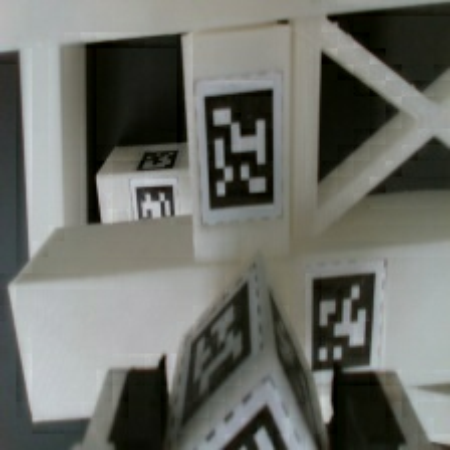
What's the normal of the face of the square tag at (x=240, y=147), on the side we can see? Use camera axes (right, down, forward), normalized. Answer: x=0.00, y=0.34, z=-0.94
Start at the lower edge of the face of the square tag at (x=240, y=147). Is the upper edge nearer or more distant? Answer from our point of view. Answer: nearer
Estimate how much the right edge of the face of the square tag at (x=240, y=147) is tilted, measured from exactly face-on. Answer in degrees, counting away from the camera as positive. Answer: 3
